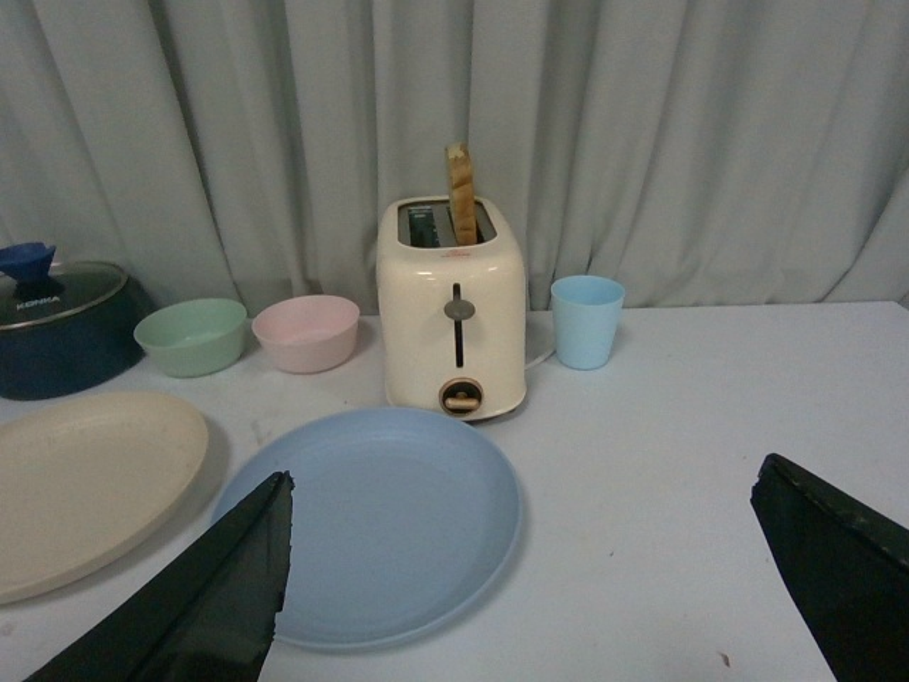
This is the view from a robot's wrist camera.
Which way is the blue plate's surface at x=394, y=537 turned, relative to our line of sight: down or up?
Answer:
up
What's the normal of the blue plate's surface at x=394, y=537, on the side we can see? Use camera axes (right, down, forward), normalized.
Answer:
(-0.04, -0.86, -0.50)
